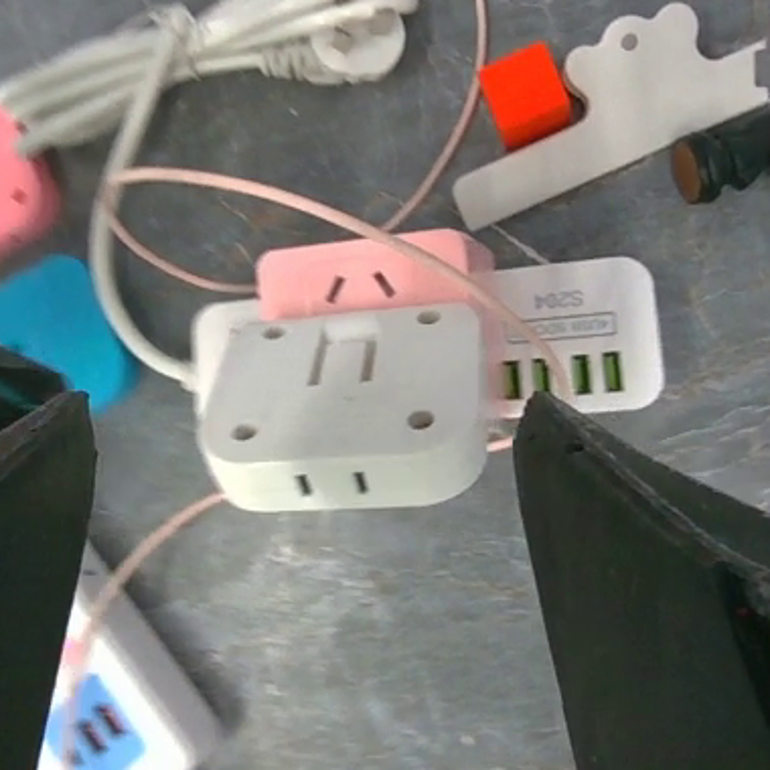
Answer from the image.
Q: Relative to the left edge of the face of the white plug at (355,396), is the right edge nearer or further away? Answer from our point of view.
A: Nearer.
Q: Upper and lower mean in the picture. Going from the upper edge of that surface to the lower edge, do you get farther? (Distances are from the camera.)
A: No.
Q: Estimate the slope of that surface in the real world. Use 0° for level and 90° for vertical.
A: 46°.
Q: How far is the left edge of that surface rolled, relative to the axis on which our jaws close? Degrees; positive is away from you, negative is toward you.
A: 11
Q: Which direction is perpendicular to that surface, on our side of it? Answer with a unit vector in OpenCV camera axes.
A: x=-0.13, y=-0.74, z=-0.66
